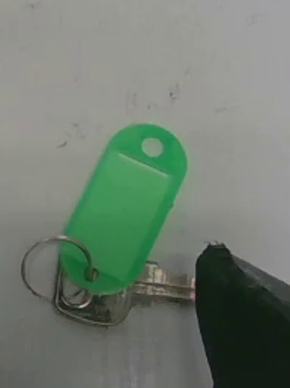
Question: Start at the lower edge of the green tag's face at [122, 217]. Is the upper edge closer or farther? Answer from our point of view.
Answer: Farther.

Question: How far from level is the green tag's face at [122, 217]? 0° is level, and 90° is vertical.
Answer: 4°.

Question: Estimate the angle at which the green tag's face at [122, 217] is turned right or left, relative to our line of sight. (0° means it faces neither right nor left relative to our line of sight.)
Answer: 2° right.

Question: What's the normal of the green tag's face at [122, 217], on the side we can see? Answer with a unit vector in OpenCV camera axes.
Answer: [0.06, -0.32, -0.95]

